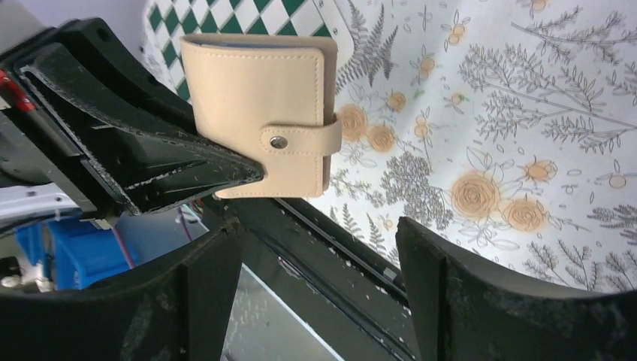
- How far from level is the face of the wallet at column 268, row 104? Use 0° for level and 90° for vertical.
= 44 degrees
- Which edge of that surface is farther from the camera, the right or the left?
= Left
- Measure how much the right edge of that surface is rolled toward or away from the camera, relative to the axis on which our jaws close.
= Toward by 4 degrees
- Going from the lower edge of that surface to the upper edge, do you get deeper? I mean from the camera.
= No
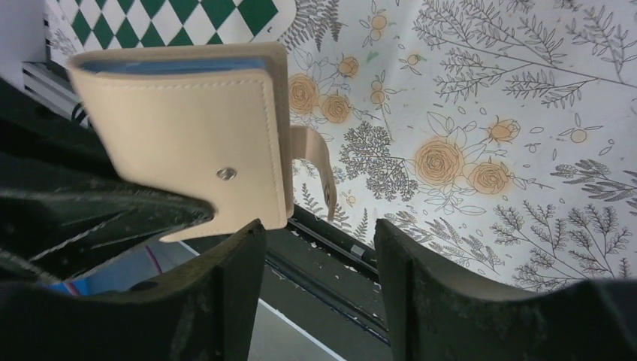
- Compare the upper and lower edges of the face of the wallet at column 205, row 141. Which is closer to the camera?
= Upper
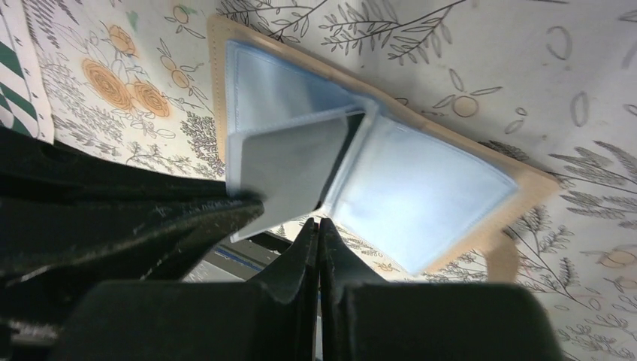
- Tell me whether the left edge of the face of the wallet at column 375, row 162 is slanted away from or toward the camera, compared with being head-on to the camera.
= Away
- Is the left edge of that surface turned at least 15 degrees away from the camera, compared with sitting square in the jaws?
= Yes
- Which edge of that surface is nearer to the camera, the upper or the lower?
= Upper
